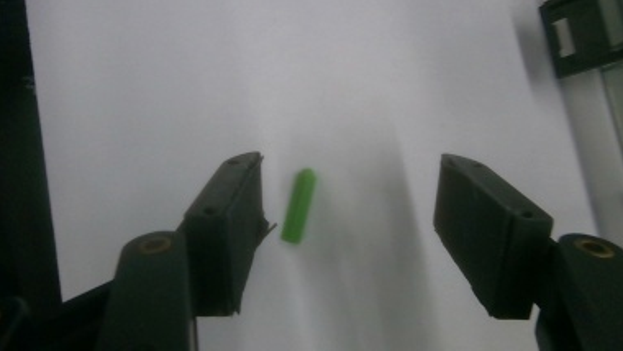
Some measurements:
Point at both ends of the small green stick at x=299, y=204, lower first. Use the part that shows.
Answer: x=289, y=242 and x=308, y=168
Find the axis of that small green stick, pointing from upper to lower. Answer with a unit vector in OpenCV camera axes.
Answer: (-0.25, 0.97, -0.02)
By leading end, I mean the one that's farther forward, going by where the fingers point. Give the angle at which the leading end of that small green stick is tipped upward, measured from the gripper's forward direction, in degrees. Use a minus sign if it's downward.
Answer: 67
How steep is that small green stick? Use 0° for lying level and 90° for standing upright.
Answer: 0°
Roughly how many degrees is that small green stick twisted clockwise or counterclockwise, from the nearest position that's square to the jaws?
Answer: Clockwise by 15°
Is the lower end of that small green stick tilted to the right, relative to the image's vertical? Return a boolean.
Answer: False
